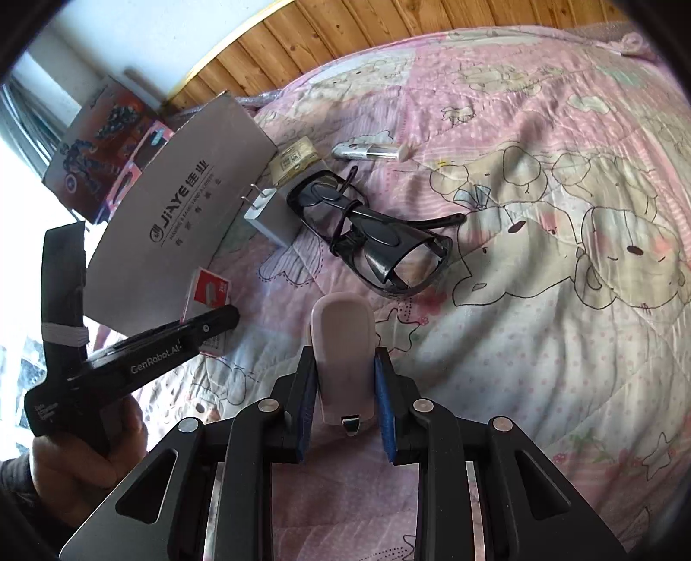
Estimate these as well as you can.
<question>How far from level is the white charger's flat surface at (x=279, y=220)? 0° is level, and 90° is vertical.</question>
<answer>88°.</answer>
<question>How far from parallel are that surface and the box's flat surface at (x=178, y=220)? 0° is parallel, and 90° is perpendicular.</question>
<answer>11°.</answer>
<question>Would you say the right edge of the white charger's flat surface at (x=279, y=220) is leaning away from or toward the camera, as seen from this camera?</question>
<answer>Away from the camera.</answer>
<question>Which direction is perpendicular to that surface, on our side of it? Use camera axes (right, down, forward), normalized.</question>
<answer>x=0.75, y=0.22, z=-0.63</answer>
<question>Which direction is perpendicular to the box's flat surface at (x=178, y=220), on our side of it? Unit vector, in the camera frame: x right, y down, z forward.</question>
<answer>x=0.84, y=0.07, z=-0.54</answer>
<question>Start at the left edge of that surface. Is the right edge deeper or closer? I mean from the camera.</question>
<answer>Deeper.</answer>
